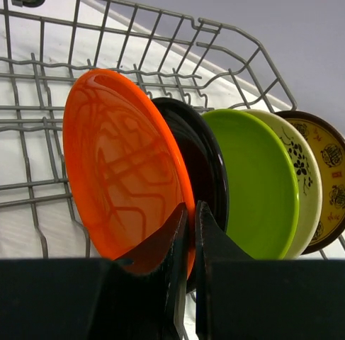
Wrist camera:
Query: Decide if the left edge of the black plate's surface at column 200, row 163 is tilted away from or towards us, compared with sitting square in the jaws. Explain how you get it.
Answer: Normal (right, down, forward): [-0.73, -0.08, -0.68]
Line between the fingertips: [0.99, -0.01, -0.12]
Result: Away from us
